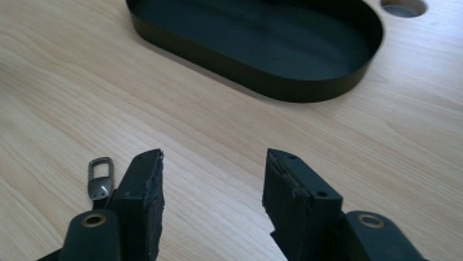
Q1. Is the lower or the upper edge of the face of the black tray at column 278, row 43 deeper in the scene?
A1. Upper.

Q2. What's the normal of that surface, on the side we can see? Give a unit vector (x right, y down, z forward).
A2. [0.02, -0.58, -0.82]

